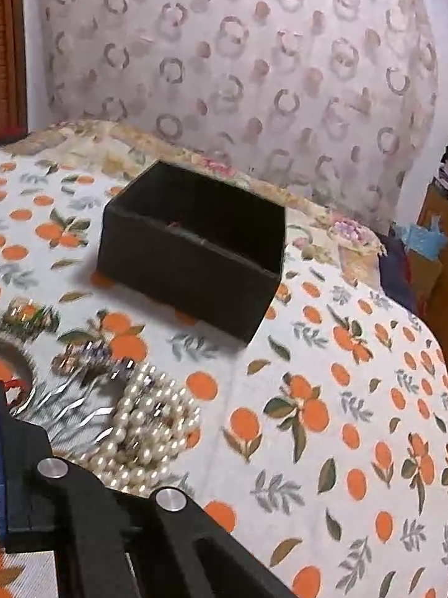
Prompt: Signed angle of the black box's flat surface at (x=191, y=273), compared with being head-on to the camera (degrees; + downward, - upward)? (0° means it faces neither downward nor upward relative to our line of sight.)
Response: 31

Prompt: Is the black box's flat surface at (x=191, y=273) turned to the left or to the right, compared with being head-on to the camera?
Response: Left.

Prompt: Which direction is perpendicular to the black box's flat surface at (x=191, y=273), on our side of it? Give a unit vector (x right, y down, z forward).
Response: (-0.21, 0.54, -0.82)

